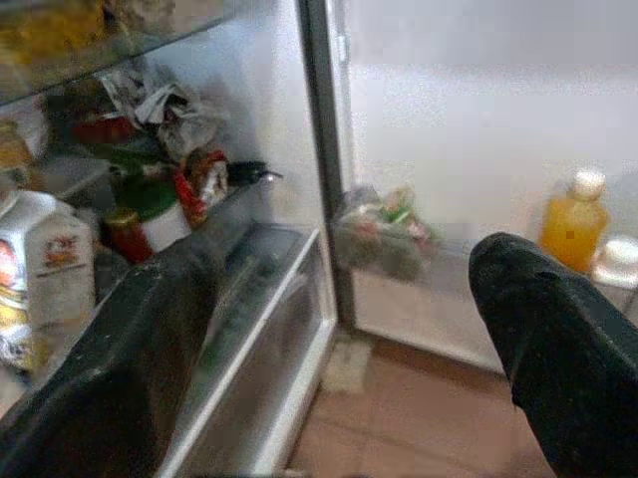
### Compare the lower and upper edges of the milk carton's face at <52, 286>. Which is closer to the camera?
the upper edge

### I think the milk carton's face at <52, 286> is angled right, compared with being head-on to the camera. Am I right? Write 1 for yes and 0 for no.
1

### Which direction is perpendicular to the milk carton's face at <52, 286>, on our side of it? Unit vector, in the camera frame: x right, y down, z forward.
x=0.89, y=0.17, z=-0.42

